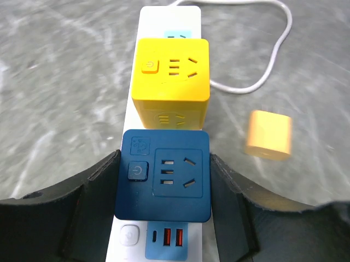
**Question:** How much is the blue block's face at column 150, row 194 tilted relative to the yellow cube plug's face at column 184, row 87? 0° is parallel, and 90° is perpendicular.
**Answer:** 1°.

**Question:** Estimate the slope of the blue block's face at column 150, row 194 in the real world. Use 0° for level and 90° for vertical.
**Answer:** 2°.

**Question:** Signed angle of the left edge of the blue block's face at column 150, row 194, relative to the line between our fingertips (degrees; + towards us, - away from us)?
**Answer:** -2

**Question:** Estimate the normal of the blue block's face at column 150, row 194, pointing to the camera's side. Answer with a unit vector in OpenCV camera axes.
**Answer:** [-0.03, -0.37, -0.93]

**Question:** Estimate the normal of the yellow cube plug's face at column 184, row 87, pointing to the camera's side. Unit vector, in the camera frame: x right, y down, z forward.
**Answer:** [-0.02, -0.35, -0.94]

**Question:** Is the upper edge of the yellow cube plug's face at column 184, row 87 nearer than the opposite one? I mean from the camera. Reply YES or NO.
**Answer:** NO

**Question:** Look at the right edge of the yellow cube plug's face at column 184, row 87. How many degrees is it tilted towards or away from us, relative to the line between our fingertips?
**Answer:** 1° towards.

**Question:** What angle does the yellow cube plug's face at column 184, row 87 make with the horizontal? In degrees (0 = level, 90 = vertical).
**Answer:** 3°.

